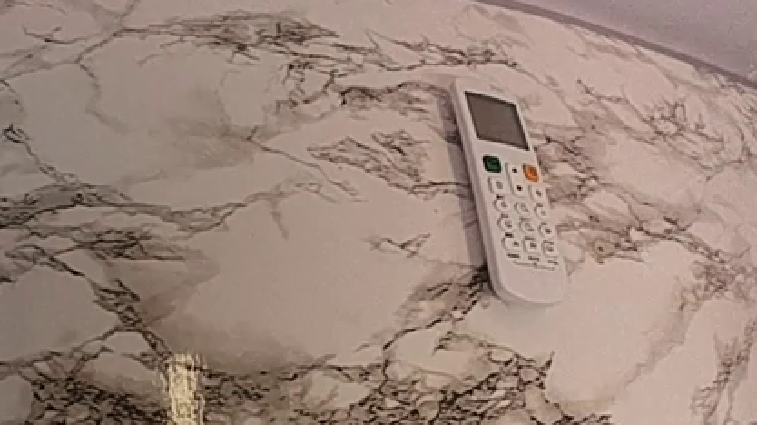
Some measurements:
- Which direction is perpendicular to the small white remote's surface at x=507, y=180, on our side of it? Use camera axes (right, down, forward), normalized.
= (0.35, -0.53, -0.77)
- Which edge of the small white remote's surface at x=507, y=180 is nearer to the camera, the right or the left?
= left
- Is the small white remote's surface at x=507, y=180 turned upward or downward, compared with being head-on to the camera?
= up
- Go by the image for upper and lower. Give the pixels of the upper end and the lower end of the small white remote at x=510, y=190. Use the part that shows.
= x=477, y=75 and x=535, y=308
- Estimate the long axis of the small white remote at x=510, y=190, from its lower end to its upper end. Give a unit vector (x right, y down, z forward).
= (-0.10, -0.84, 0.54)
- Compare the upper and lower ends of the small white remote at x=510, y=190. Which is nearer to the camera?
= lower
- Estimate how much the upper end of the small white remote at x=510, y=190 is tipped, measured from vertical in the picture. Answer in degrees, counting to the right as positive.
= -14
